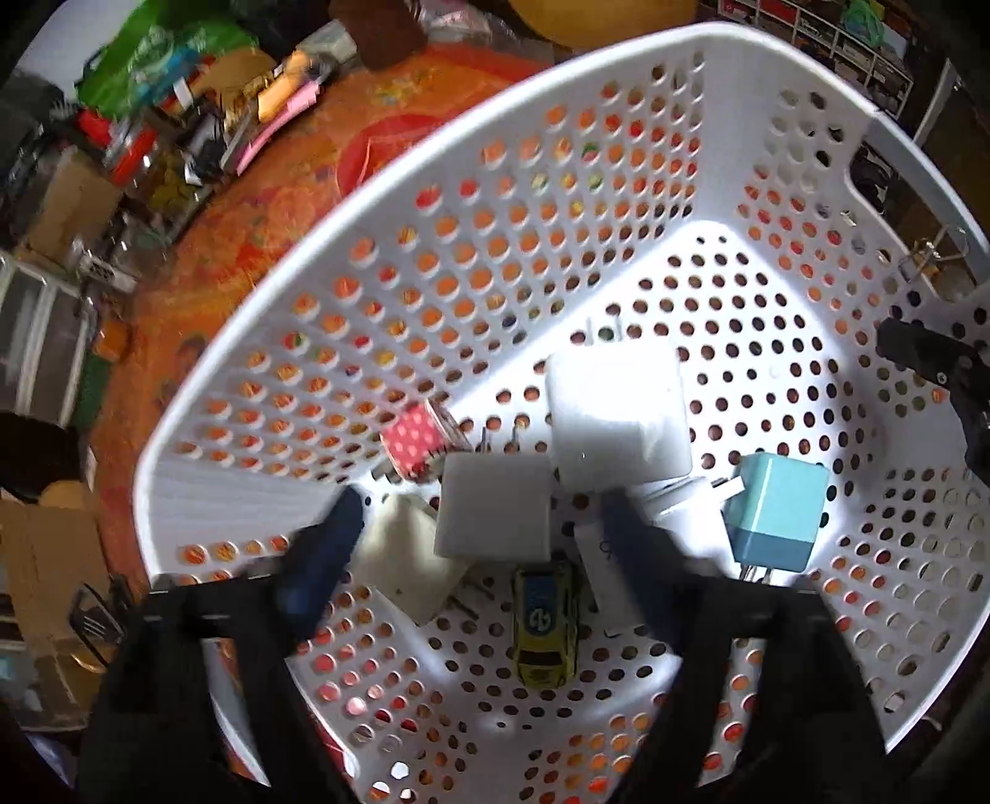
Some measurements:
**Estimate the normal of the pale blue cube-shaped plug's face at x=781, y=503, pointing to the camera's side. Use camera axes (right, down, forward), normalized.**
(-0.28, -0.22, -0.94)

